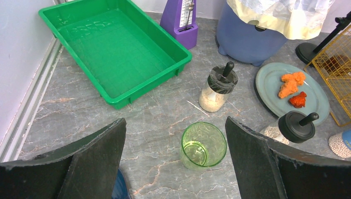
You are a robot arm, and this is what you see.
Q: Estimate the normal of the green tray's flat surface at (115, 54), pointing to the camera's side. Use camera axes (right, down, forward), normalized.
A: (0.13, -0.52, -0.85)
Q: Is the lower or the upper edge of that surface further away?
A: upper
